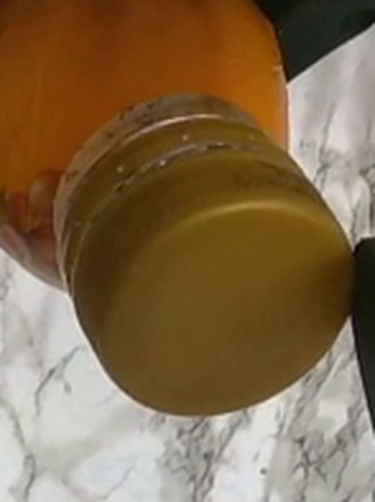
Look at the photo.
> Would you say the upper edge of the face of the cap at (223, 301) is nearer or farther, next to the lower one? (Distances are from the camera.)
Nearer.
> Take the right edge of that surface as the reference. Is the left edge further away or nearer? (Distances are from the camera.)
Nearer.
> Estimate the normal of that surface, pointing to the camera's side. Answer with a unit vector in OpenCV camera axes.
x=0.30, y=0.52, z=-0.80
